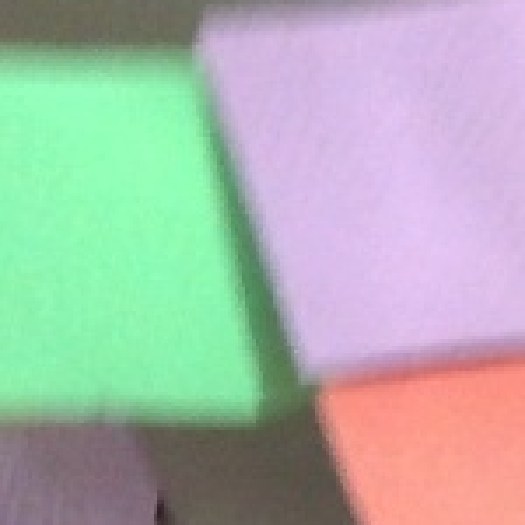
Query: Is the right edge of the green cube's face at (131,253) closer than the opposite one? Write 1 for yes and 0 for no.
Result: 1
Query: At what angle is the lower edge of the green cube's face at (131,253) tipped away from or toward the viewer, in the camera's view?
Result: 7 degrees away
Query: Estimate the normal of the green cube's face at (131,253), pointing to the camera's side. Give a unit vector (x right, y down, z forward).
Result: (-0.45, 0.10, -0.89)
